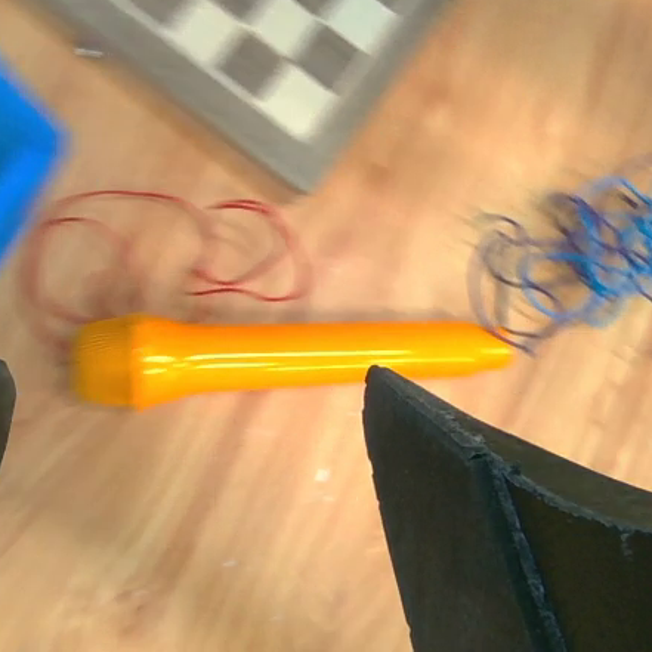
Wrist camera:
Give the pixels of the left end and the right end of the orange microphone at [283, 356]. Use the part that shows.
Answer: [72, 368] and [511, 341]
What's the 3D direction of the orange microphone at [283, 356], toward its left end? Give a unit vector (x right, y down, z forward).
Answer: (-0.92, 0.05, -0.40)
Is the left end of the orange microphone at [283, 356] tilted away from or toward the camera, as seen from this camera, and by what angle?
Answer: Toward the camera by 22°
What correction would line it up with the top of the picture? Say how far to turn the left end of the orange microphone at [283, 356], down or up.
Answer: Turn it up by 3°
